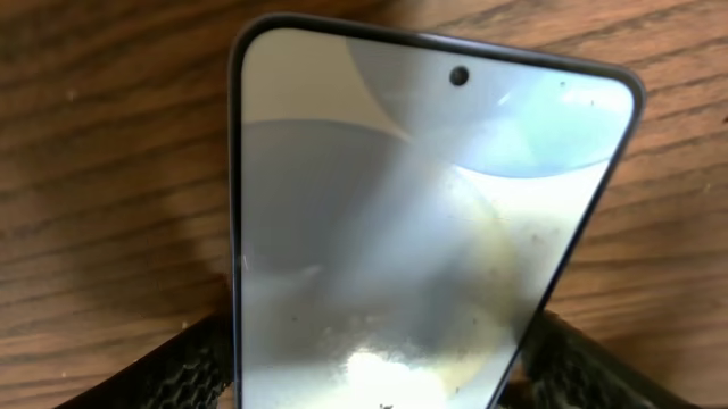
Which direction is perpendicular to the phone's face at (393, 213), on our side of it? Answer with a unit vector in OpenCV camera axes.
x=0.06, y=0.46, z=-0.89
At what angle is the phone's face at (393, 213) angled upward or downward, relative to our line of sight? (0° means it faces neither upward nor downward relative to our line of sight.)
Down by 29 degrees.
